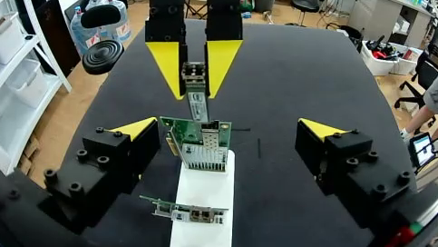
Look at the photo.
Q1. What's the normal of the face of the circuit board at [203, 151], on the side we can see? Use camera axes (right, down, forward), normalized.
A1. [-0.05, 0.85, -0.52]

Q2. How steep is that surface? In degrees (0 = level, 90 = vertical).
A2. 89 degrees

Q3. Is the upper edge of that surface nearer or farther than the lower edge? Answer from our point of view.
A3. nearer

